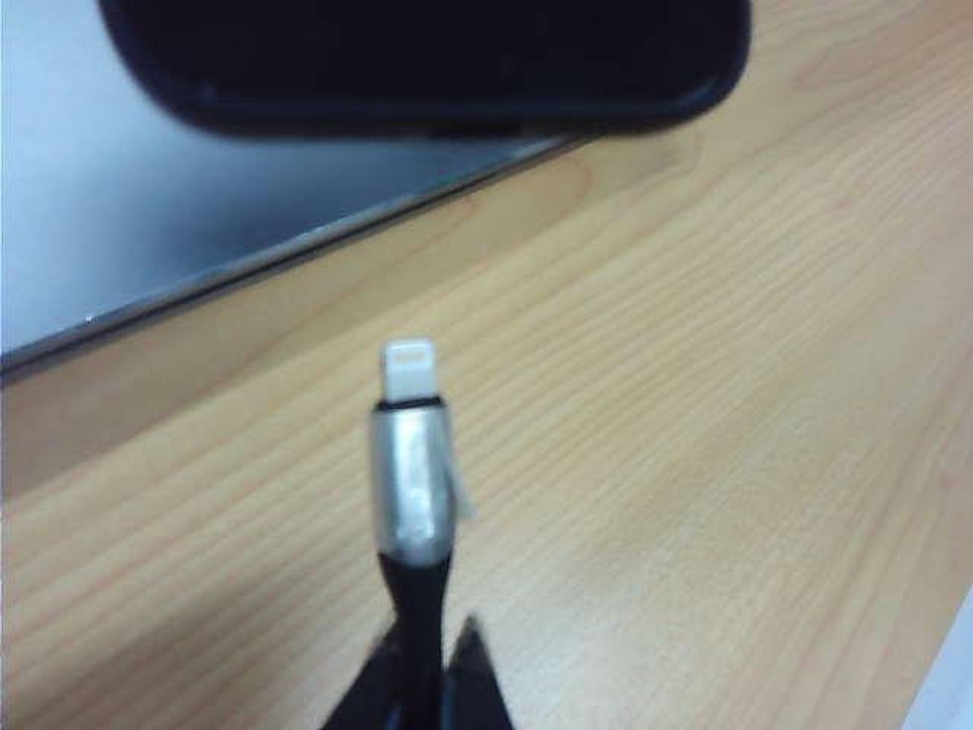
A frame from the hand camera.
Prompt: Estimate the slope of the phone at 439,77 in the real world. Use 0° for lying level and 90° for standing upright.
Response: 12°

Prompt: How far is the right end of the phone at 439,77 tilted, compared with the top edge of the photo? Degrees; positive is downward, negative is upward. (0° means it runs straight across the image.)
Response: -1

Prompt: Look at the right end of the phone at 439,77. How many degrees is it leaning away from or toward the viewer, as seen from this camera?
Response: 19° away

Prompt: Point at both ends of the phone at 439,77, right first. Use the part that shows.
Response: 744,74 and 115,81

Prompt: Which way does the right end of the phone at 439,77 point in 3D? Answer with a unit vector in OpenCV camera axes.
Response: [0.94, -0.14, 0.30]

